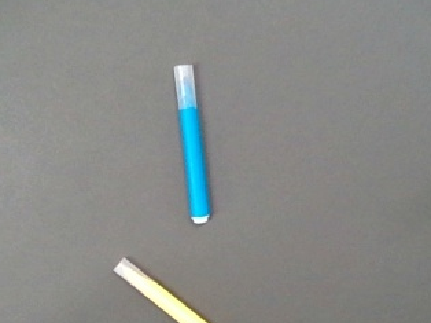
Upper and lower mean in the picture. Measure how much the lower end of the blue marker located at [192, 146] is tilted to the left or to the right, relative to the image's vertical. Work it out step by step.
Ends: lower [201, 223]; upper [183, 64]
Result: Right by 7 deg
